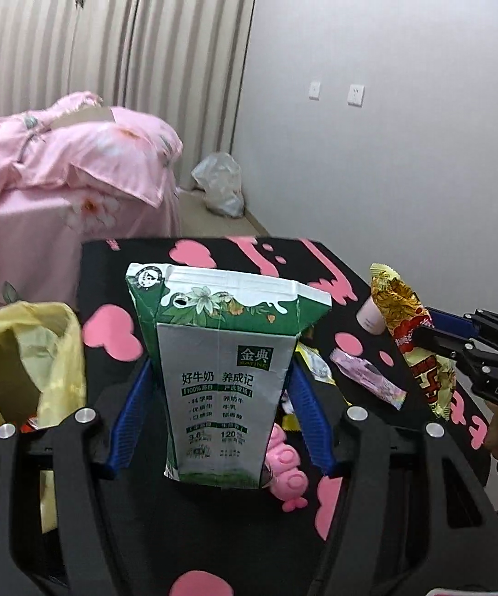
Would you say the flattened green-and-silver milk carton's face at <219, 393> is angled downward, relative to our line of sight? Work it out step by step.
Normal (right, down, forward): [0.04, 0.41, -0.91]
Result: yep
